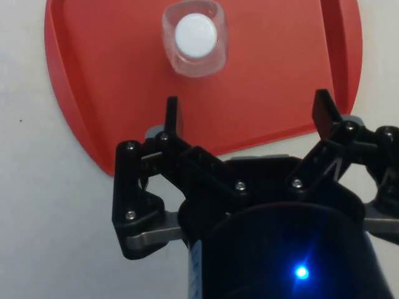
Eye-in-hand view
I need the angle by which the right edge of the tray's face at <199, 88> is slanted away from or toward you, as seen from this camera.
0°

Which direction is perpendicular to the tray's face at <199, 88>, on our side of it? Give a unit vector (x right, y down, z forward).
x=0.01, y=0.25, z=-0.97

